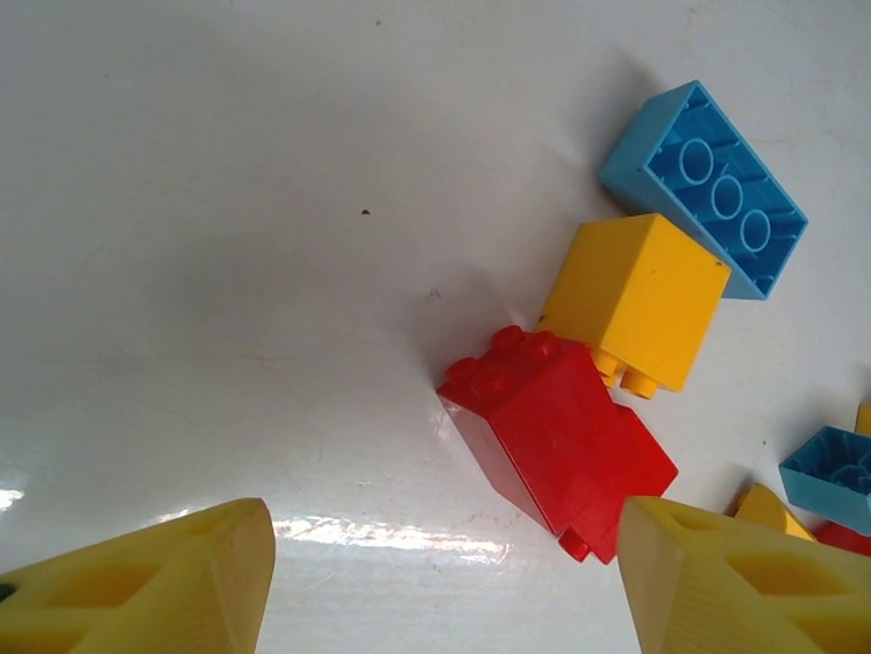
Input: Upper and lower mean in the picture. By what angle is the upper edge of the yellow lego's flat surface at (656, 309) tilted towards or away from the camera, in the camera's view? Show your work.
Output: Normal (right, down, forward): (0.36, 0.09, -0.93)
Result: 5 deg towards the camera
